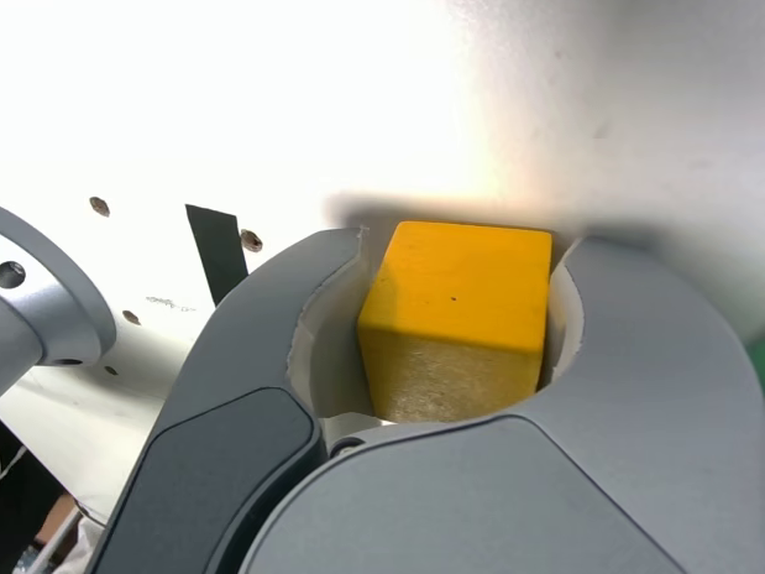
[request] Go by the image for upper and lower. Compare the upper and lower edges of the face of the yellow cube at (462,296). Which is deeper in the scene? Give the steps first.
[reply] Normal (right, down, forward): (-0.11, -0.69, -0.72)
Result: The upper edge
